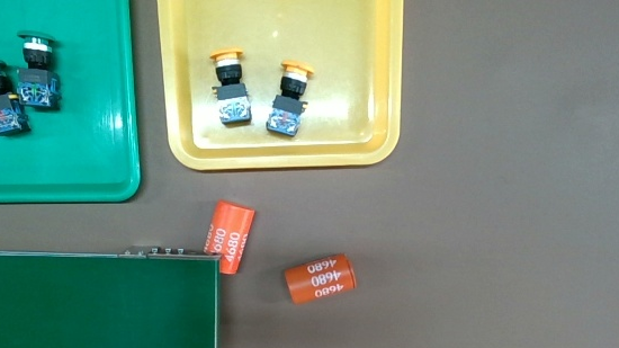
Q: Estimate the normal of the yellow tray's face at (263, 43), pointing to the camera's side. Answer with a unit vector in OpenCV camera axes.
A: (0.09, -0.01, -1.00)
